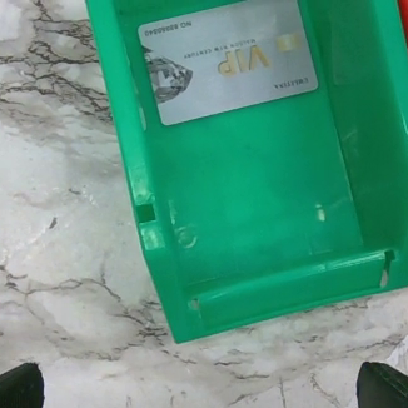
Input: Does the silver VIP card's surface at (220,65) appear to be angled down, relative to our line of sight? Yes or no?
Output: no
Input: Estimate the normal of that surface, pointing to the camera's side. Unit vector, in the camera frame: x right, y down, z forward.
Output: x=0.00, y=-0.17, z=-0.99
